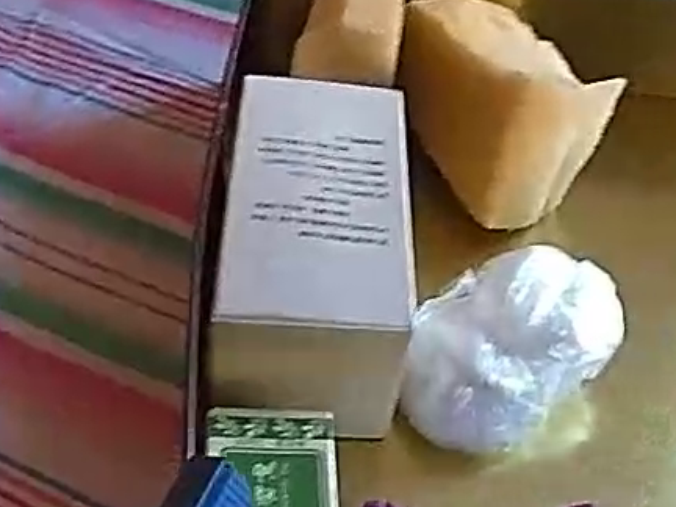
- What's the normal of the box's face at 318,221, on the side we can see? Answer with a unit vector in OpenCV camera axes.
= x=0.10, y=-0.67, z=-0.74
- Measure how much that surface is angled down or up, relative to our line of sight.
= 44° up.
